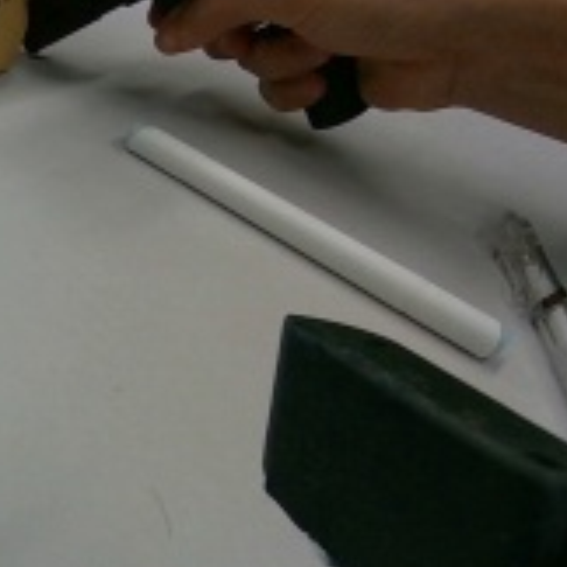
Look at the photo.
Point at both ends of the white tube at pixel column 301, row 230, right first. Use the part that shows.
column 499, row 347 and column 132, row 132
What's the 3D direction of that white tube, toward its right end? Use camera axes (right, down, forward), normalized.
(0.81, 0.56, -0.16)
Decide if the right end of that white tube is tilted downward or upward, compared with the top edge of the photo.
Down.
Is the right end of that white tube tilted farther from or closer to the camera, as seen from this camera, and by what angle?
Closer by 11 deg.
